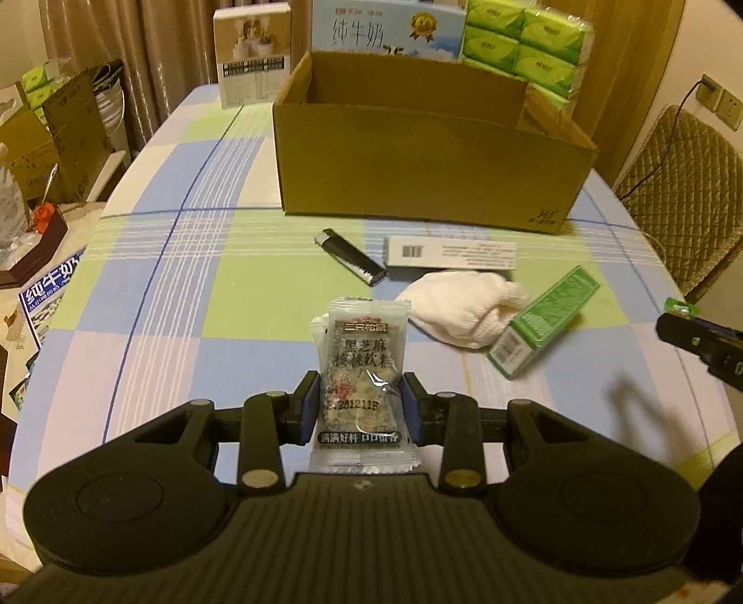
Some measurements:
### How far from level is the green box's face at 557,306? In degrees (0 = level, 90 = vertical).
0°

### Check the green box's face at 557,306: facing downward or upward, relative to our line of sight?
Upward

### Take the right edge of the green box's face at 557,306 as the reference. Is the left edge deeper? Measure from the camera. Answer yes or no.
No

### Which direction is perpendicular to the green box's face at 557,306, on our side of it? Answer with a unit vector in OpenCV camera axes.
(0.09, -0.59, -0.80)

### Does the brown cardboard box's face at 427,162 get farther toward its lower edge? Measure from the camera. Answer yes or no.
Yes

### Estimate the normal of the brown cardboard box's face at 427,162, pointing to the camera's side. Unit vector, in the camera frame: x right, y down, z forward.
(0.01, 0.82, -0.57)

